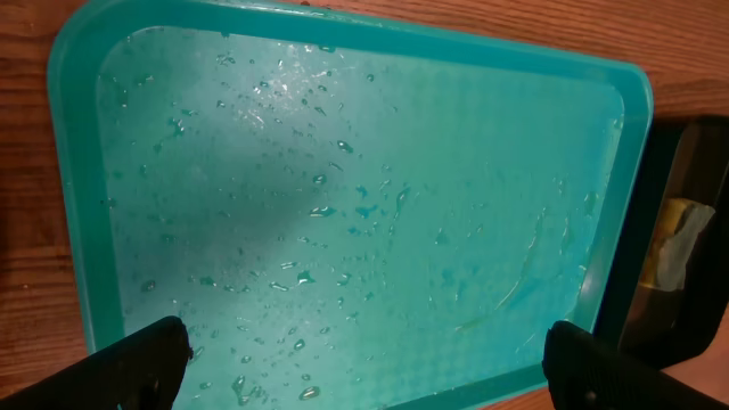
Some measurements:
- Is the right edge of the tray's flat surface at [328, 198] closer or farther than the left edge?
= Farther
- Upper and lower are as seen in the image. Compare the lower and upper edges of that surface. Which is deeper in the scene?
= The lower edge
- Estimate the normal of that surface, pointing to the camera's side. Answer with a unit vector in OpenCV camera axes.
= [0.39, 0.27, -0.88]
